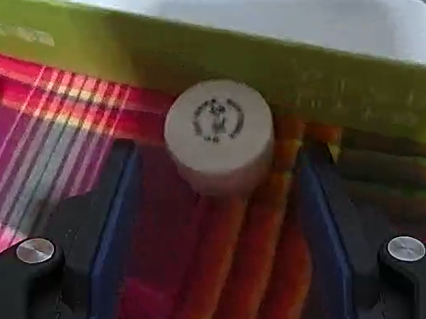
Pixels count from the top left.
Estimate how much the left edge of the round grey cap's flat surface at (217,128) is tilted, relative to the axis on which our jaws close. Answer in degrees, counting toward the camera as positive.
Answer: -8
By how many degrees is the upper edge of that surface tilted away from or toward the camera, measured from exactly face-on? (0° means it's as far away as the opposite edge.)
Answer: 26 deg away
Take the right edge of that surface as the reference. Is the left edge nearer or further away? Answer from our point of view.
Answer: Further away
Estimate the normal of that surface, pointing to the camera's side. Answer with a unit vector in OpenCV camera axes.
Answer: [-0.14, -0.37, -0.92]
